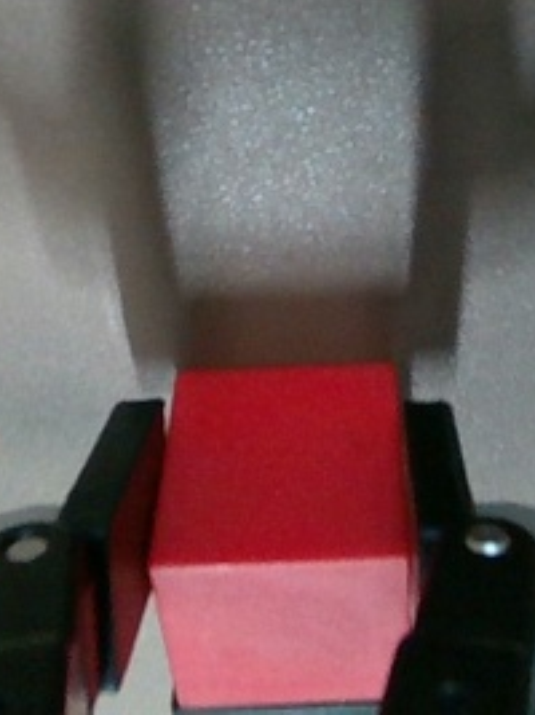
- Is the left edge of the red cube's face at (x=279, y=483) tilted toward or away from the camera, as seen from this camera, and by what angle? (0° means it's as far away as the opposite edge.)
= away by 4°
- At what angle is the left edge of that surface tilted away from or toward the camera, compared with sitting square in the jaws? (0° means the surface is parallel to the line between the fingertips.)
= 0°
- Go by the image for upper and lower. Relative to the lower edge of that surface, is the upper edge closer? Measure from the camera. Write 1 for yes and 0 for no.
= 0
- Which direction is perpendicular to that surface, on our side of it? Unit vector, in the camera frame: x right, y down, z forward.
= (-0.05, -0.78, -0.62)
